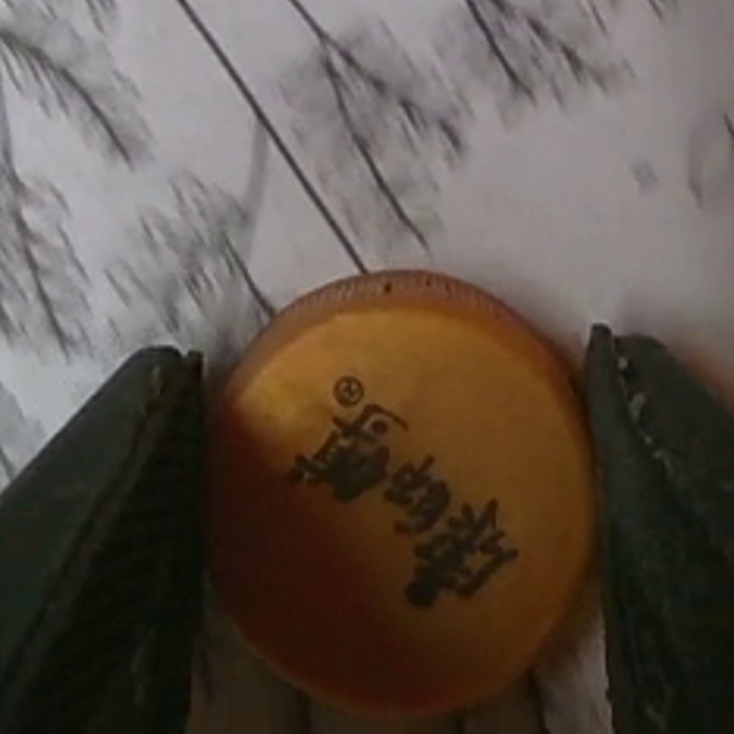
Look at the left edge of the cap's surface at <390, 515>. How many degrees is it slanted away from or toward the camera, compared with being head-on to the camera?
0°
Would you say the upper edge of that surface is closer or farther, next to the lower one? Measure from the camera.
closer
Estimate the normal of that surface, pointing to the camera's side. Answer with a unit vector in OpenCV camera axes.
x=-0.03, y=0.23, z=-0.97
